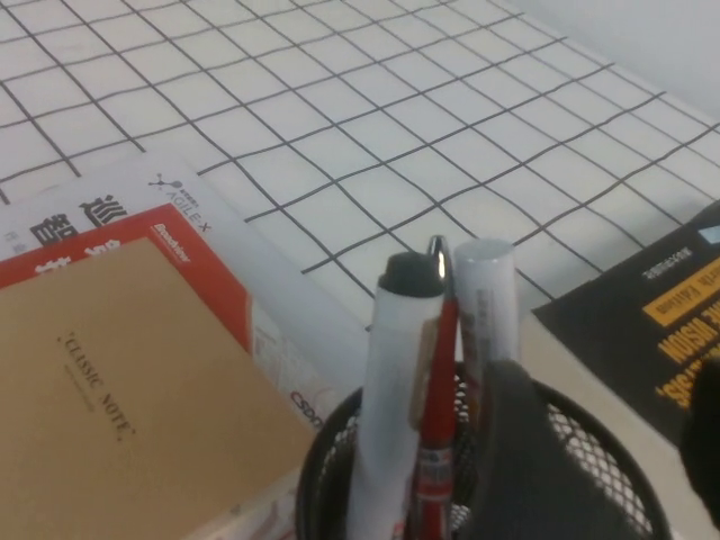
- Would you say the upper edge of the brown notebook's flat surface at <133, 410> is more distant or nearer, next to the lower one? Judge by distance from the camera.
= More distant
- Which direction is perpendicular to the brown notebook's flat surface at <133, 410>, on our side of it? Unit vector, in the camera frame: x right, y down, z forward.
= [0.11, -0.73, -0.67]
